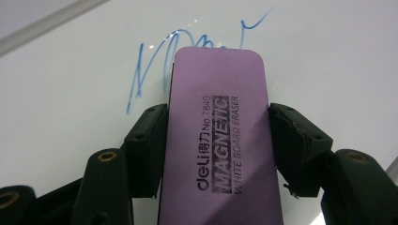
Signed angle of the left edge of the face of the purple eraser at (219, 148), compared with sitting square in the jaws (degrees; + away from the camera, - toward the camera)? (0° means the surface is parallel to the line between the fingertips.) -2
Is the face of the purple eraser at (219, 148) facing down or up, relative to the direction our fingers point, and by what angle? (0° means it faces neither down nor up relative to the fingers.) up by 44°
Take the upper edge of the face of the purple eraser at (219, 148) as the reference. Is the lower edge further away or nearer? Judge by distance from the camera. nearer
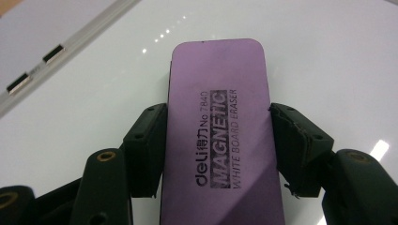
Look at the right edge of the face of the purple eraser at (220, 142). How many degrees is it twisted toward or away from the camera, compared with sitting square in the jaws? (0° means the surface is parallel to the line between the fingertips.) toward the camera by 4°
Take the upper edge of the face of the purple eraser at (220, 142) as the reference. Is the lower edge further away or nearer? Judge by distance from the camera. nearer
